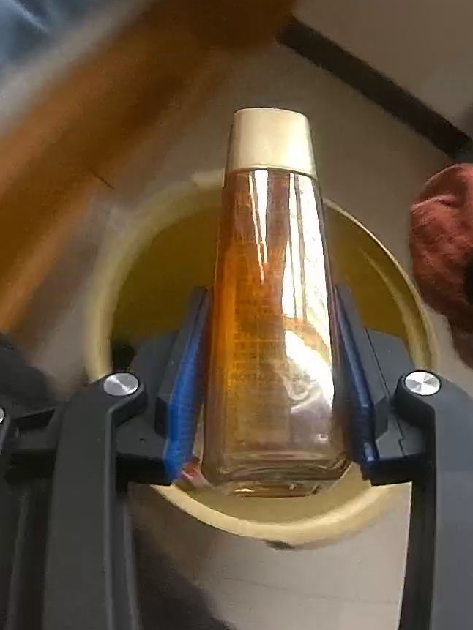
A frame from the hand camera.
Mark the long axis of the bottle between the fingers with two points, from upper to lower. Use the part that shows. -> (269, 108) and (273, 496)
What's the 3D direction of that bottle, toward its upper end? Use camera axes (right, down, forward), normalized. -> (0.04, -0.88, 0.47)
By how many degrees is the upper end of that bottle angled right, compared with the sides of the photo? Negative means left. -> -1
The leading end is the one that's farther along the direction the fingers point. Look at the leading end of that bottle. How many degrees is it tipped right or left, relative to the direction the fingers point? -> 0 degrees
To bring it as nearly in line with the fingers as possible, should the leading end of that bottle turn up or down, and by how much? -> Turn it down by 30 degrees
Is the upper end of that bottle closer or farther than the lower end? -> Farther
